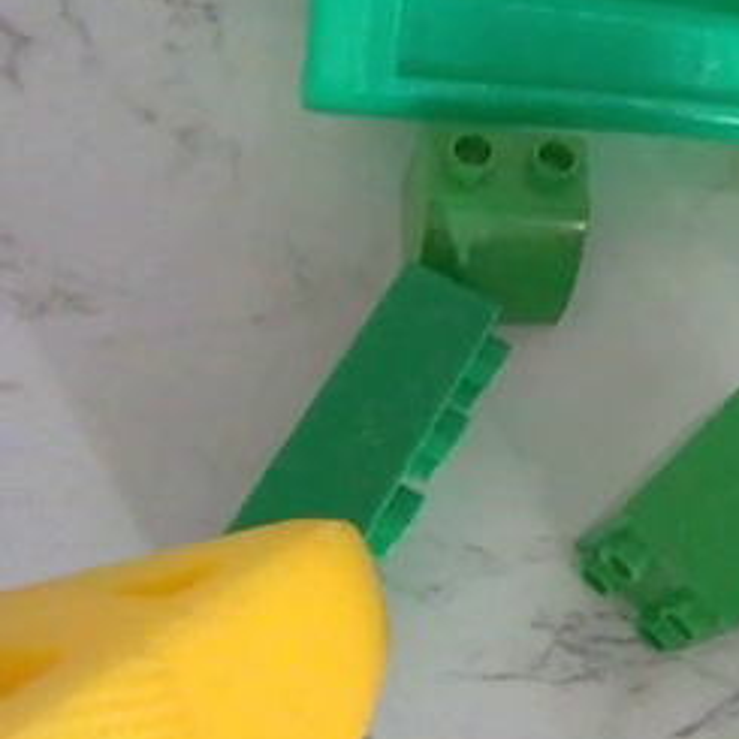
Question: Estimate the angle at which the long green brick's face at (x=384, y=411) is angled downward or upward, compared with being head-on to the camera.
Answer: 18° upward

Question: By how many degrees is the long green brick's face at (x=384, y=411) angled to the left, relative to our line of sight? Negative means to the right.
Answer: -4

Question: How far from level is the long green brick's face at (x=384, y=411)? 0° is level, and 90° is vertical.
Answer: 5°

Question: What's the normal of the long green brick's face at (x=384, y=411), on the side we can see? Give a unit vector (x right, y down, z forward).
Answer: [0.06, -0.34, -0.94]

